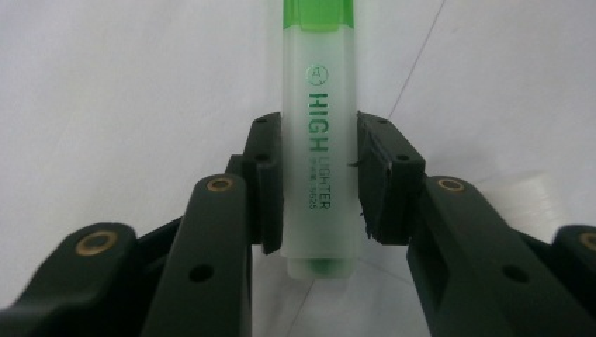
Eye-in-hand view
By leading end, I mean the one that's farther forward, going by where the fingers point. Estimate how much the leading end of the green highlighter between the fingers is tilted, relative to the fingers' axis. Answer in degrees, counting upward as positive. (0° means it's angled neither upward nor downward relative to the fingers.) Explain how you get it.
Ends: upper (x=323, y=0); lower (x=312, y=278)
Axis, lower to upper (right, down, forward): x=0.04, y=-1.00, z=0.04
Fingers: x=0.00, y=-0.30, z=0.95
Result: 70
